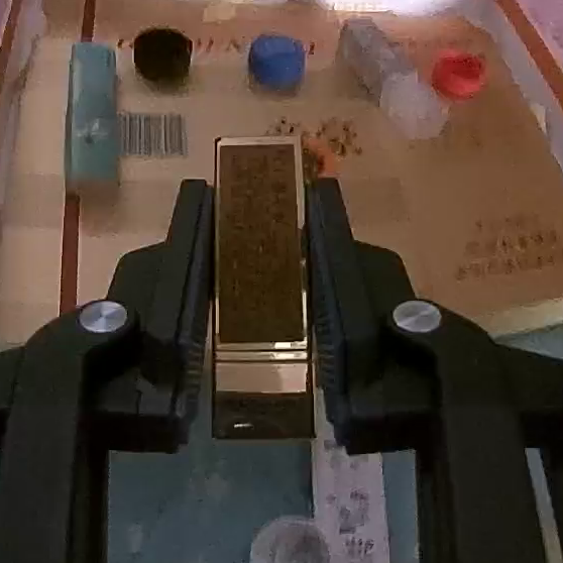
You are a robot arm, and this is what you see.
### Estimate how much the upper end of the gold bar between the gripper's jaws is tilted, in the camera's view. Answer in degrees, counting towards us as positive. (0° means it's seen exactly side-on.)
-10

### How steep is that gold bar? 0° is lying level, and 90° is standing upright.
18°

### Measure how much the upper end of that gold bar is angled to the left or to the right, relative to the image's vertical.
0°

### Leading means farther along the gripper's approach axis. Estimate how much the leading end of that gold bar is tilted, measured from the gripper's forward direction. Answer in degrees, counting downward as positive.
-42

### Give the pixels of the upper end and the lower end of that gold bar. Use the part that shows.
(258, 137) and (259, 438)

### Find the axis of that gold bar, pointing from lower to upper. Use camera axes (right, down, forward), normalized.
x=-0.01, y=-0.99, z=0.17

